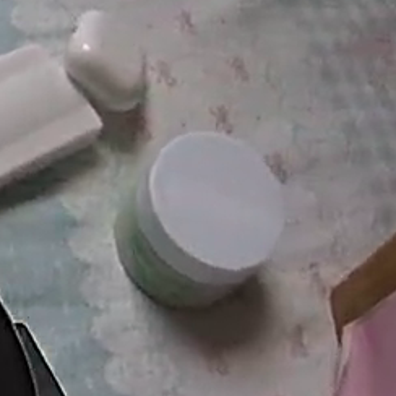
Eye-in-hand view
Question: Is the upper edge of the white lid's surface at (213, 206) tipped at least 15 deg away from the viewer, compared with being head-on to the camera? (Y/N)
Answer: Y

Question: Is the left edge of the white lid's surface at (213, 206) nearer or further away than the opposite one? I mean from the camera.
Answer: nearer

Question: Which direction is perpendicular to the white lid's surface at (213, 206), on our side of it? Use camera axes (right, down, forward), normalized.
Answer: x=0.42, y=-0.48, z=-0.77

